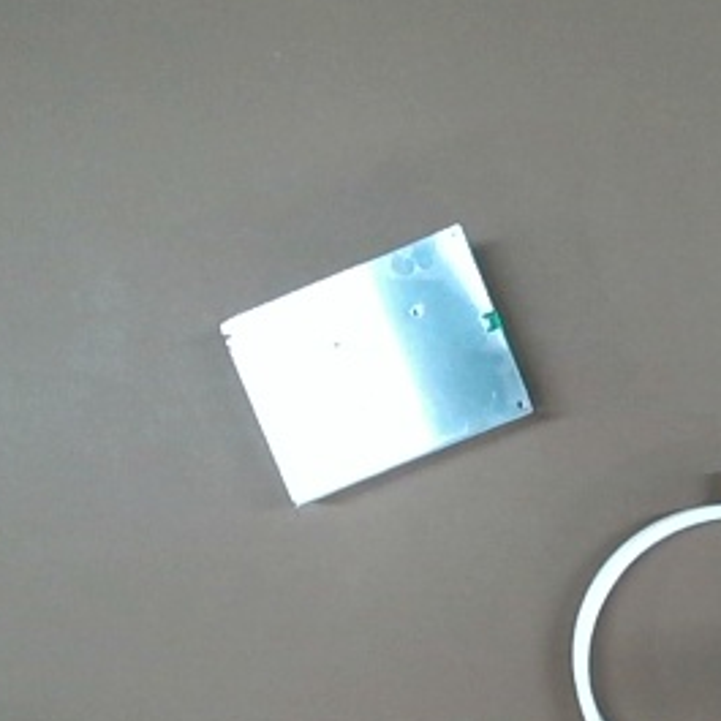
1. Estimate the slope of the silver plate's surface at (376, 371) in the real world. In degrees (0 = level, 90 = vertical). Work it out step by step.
Normal (right, down, forward): x=-0.14, y=-0.05, z=-0.99
Up: x=-0.15, y=-0.07, z=-0.99
Result: 2°
